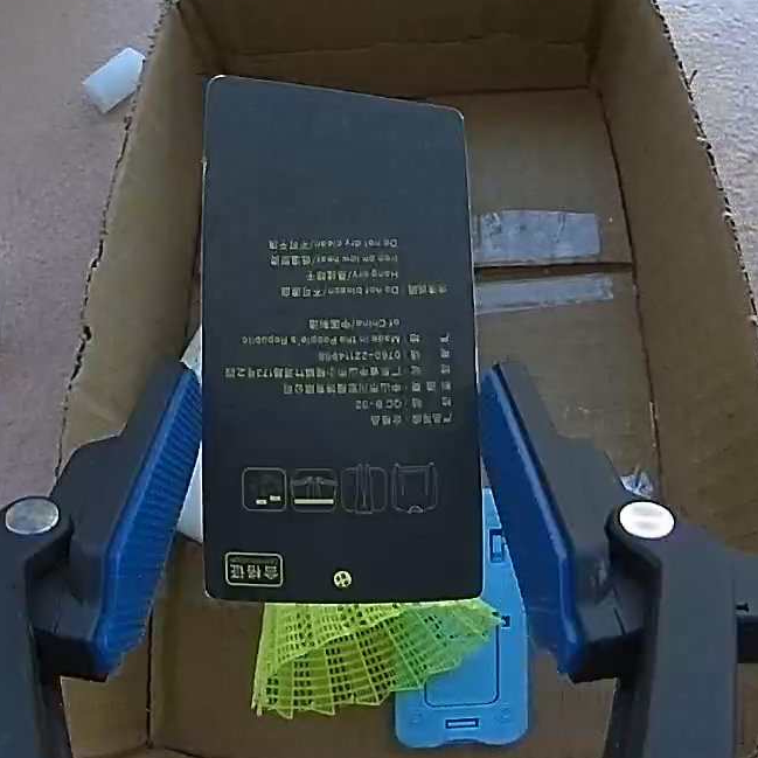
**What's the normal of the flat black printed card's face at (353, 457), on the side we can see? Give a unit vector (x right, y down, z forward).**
(0.09, 0.05, -0.99)

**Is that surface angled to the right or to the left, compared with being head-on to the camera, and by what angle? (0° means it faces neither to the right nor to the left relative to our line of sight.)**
3 degrees right

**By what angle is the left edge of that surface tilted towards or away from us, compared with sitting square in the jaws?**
1 degree towards

